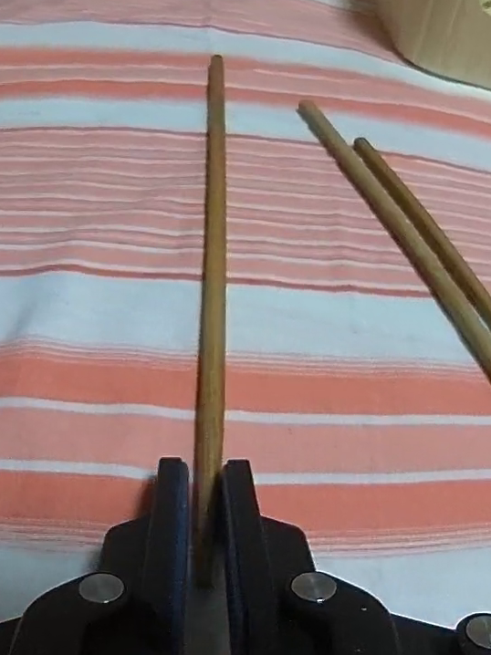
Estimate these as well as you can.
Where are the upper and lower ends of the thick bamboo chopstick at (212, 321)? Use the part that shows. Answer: (217, 56) and (204, 586)
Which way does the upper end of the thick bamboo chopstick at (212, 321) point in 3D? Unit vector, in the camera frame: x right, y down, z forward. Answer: (-0.02, -0.78, 0.62)
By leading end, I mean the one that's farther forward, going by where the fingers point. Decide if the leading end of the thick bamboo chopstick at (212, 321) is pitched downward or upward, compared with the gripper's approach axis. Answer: up
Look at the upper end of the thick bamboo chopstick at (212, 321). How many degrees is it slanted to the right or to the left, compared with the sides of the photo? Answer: right by 1 deg
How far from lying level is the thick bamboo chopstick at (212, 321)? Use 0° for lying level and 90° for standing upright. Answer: 0 deg
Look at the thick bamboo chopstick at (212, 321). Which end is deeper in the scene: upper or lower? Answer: upper
